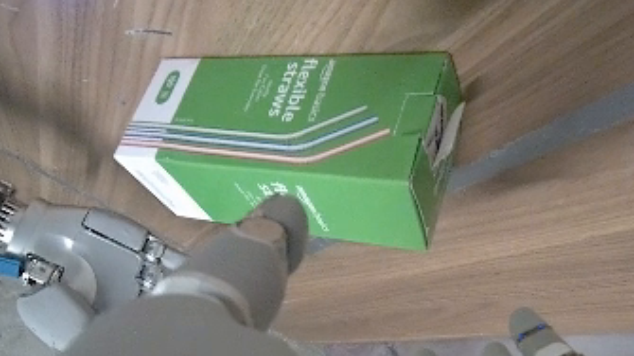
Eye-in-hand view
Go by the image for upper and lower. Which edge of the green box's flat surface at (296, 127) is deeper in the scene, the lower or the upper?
The upper edge.
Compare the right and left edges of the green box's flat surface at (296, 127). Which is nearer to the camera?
The right edge.
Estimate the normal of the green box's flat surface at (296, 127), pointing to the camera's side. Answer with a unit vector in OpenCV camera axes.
x=-0.38, y=-0.61, z=-0.70
